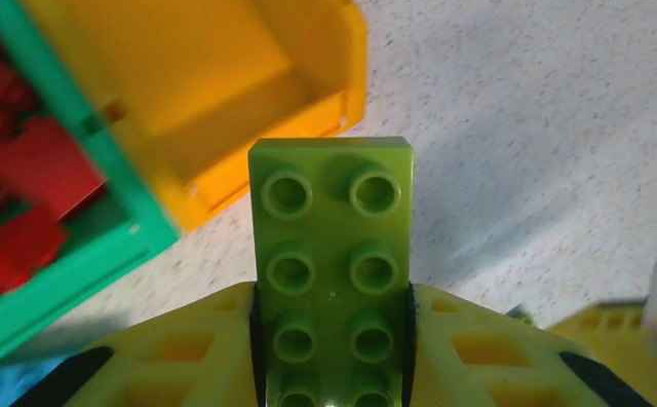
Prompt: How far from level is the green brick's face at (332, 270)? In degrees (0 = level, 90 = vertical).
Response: 26 degrees

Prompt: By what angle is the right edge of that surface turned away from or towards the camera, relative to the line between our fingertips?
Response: away by 1 degree

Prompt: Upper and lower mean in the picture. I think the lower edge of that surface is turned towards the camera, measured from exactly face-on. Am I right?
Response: no

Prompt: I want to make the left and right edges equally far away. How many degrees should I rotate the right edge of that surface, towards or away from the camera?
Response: 0 degrees

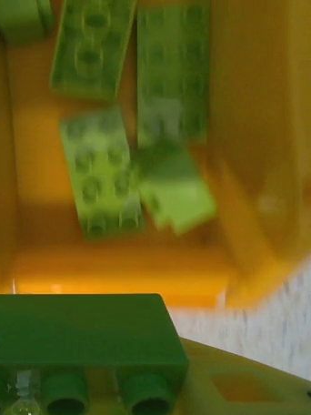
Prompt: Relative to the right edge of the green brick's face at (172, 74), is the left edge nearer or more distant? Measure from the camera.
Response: nearer

